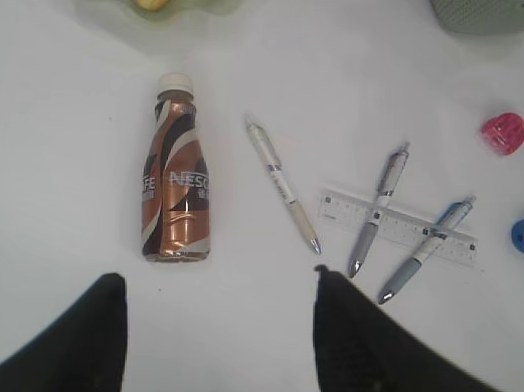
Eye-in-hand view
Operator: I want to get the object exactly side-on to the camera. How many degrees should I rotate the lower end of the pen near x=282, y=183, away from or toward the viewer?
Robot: turn it away from the viewer by 3°
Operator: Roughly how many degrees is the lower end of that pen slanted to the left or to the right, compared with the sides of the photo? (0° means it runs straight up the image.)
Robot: right by 27°
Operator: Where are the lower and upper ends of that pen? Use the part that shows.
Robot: x=318, y=254 and x=247, y=114
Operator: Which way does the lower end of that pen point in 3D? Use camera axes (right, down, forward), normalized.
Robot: (0.44, 0.89, -0.04)
